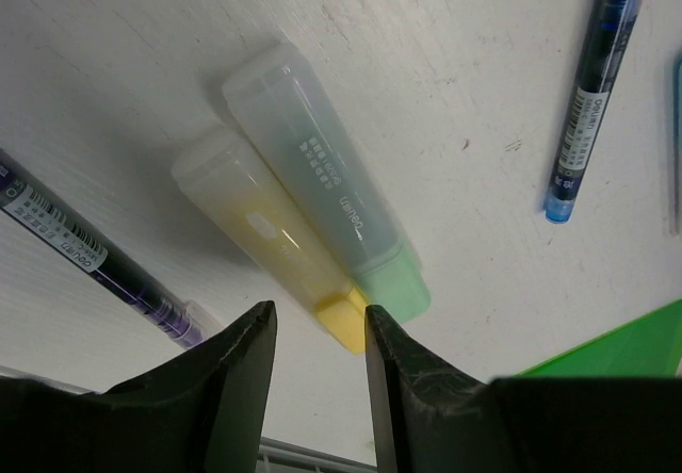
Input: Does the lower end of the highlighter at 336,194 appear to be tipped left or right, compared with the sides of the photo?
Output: Right.
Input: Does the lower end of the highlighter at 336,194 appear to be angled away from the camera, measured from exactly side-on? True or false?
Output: True.
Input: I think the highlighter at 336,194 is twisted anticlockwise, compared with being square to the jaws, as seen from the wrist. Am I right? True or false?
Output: True.
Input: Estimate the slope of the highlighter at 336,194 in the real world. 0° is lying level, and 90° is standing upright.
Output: 9°.
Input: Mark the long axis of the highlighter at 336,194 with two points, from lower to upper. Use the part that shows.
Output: 412,318 and 253,59
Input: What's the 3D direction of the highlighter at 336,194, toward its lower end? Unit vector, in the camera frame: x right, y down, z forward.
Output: (0.45, 0.69, 0.57)
